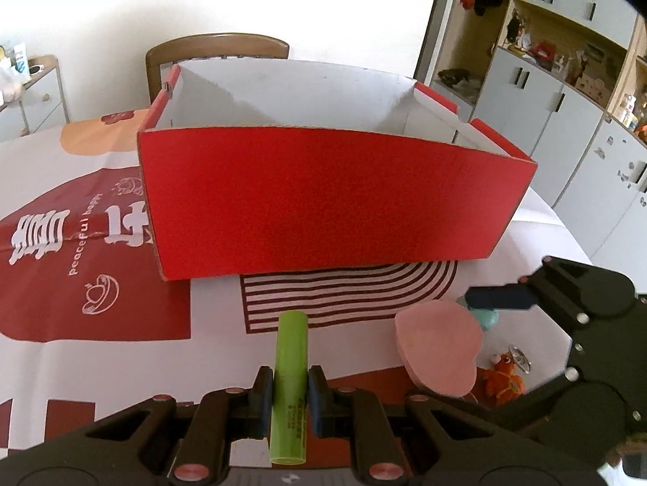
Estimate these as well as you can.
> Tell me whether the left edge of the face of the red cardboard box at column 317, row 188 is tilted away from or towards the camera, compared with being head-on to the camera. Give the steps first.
Normal (right, down, forward): (0.25, 0.69, -0.67)
Result: Towards the camera
